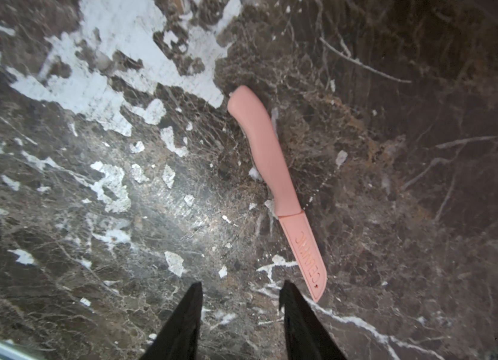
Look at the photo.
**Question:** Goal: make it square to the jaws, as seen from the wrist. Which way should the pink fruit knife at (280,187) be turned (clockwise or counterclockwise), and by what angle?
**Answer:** Turn it CW by 25°

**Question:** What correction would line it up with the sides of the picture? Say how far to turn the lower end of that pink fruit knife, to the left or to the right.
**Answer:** Turn it left by 22°

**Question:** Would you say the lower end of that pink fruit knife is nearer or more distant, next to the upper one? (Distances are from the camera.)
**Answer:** More distant

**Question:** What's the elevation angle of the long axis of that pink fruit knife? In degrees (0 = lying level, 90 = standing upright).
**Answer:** 1°

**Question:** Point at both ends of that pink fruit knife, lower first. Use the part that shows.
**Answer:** (325,299) and (240,86)

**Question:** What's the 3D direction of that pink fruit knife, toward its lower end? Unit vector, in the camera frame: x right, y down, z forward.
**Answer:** [0.41, 0.84, 0.35]

